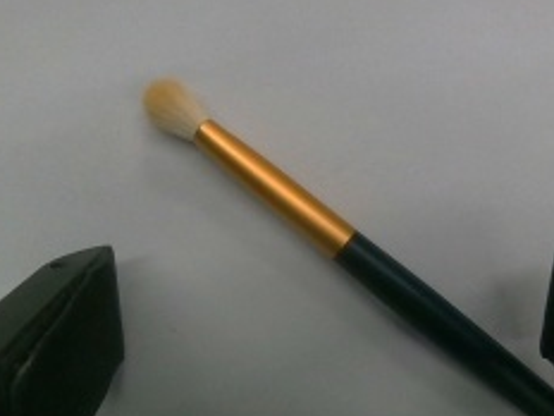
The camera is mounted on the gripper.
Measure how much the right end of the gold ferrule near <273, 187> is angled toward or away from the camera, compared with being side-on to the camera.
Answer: 7° toward.
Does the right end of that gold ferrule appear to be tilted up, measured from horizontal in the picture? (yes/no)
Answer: No.
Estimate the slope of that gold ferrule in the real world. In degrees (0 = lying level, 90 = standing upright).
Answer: 0°.
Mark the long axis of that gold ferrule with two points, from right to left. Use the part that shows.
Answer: <345, 244> and <199, 128>
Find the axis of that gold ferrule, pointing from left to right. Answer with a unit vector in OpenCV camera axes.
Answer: x=0.78, y=0.62, z=-0.09
